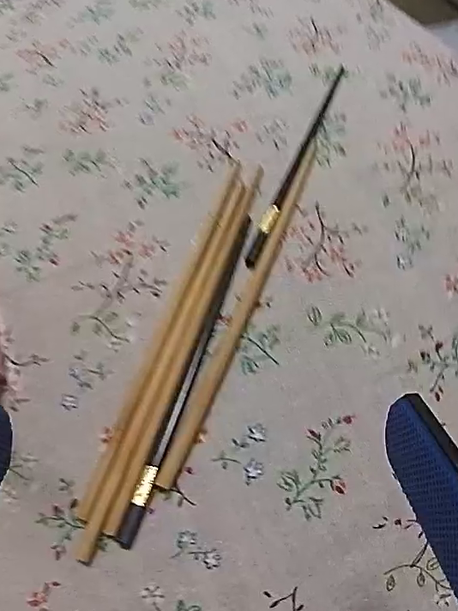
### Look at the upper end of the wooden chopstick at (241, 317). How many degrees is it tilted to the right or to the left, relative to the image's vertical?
right by 24°

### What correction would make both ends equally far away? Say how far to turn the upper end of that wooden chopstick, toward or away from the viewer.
turn it toward the viewer by 28°

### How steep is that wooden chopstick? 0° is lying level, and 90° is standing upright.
0°

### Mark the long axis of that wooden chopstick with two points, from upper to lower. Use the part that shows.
(316, 144) and (160, 488)

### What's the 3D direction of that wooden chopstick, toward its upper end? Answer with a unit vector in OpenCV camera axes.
(0.38, -0.82, 0.42)

